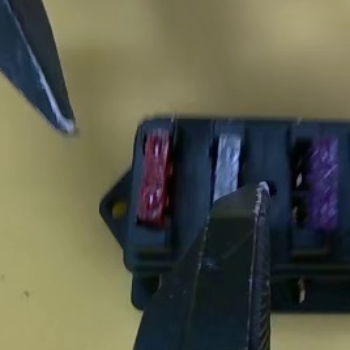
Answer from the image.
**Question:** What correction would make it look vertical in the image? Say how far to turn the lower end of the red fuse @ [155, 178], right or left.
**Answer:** Turn it right by 5 degrees

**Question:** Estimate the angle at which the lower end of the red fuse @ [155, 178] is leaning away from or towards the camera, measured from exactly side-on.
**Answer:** Towards by 9 degrees

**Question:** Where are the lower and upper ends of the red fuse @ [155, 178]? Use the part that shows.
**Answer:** [151, 226] and [159, 131]

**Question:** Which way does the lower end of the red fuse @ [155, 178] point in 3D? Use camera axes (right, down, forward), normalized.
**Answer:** (-0.08, 0.98, -0.16)

